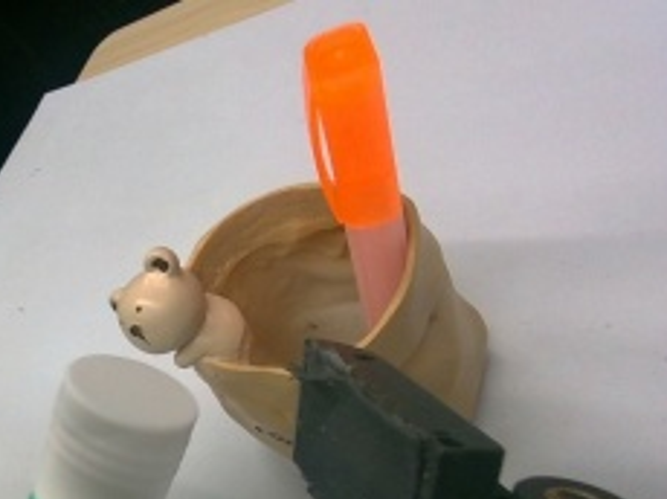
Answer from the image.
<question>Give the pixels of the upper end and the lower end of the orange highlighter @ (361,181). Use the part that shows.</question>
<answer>(327,31) and (391,323)</answer>
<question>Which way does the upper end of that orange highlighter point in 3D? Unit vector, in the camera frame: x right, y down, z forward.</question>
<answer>x=-0.21, y=-0.76, z=-0.62</answer>
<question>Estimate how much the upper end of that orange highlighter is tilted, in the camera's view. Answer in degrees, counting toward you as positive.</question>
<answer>35</answer>
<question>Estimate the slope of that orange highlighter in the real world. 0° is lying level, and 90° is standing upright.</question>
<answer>74 deg</answer>
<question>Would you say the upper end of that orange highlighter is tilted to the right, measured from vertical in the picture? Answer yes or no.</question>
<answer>no</answer>
